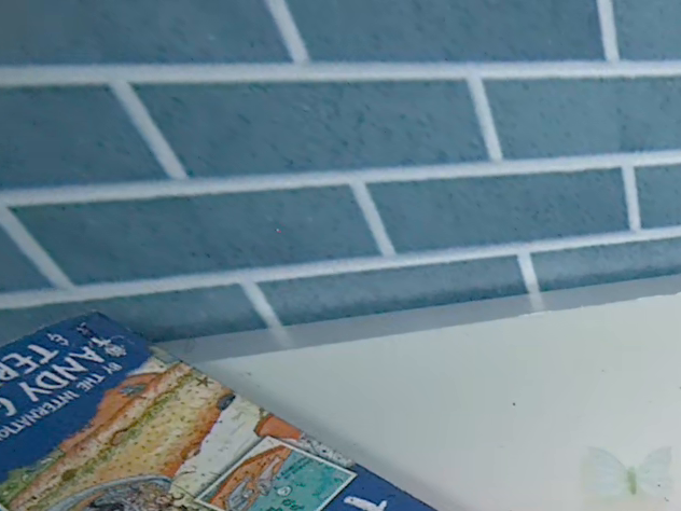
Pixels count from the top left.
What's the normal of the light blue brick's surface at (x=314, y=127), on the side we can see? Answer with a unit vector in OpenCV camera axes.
x=0.08, y=0.60, z=-0.80
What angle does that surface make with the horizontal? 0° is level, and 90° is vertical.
89 deg.
